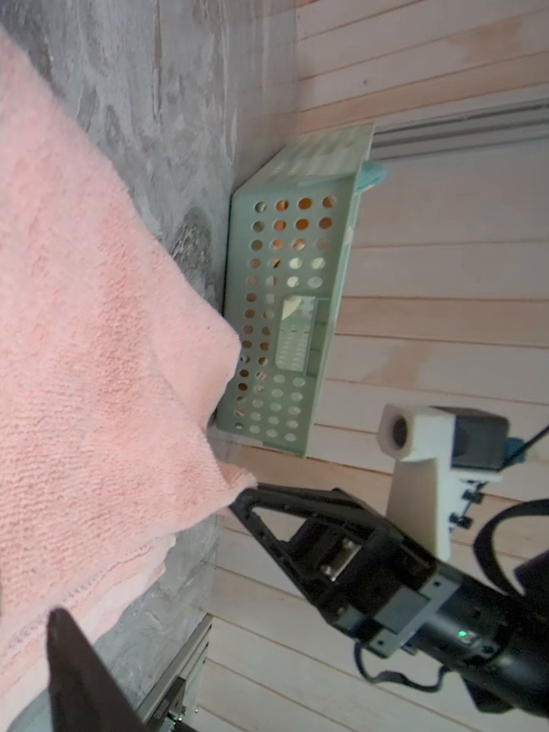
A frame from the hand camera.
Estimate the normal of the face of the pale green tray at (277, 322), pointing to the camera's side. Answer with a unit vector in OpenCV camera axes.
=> [-0.29, 0.41, -0.87]
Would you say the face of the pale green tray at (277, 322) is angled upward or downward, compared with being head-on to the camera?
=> Down
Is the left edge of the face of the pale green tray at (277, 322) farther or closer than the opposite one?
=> Farther
